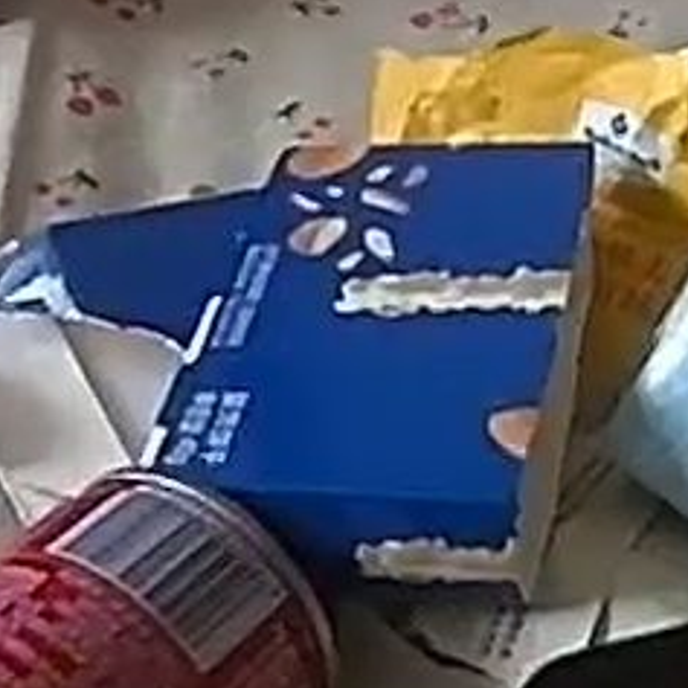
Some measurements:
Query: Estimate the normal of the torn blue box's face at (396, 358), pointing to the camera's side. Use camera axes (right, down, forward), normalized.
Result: [-0.16, -0.77, -0.61]
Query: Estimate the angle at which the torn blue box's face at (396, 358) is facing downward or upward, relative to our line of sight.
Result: 51° up.
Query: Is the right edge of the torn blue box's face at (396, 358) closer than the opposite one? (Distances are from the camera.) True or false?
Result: True.
